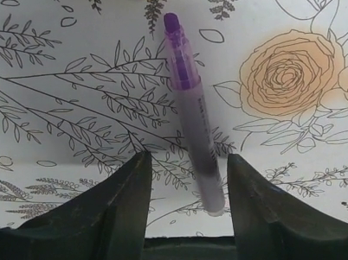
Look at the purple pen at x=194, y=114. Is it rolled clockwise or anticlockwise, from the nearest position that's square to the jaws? anticlockwise
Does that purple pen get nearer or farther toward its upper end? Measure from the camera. nearer
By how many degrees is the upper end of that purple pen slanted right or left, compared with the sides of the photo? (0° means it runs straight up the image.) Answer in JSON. {"direction": "left", "degrees": 13}
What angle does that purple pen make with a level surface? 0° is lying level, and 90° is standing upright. 2°
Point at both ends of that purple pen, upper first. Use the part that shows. x=170, y=12 and x=217, y=215
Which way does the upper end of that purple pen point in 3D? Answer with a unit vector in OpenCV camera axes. x=-0.21, y=-0.72, z=-0.66
